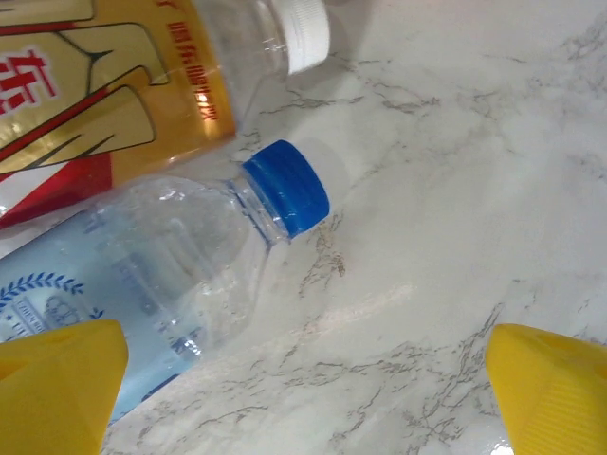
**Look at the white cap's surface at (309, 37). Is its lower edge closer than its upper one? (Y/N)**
N

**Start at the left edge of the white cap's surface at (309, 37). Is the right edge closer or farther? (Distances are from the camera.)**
farther

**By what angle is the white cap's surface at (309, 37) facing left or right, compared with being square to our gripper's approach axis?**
23° right

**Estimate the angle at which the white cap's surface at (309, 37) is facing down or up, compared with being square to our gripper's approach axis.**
14° down

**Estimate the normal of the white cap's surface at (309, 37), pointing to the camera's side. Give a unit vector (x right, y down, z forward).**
(0.37, 0.64, -0.67)

